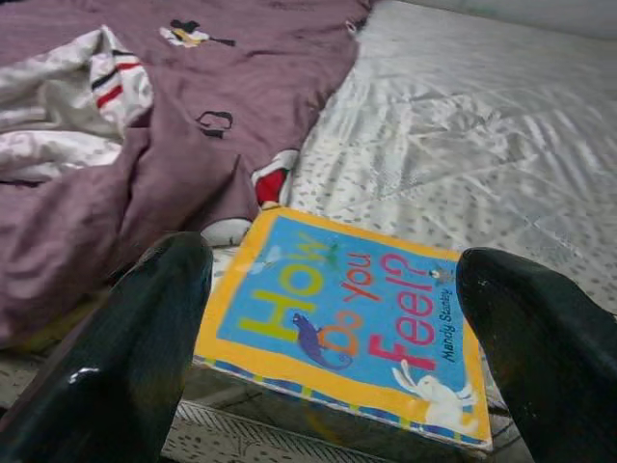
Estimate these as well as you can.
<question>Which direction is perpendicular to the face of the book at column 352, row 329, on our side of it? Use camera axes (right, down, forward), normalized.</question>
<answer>(0.14, -0.77, -0.63)</answer>
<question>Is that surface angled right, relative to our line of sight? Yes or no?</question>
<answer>Yes.</answer>
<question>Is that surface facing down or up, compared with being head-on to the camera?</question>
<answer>Up.</answer>
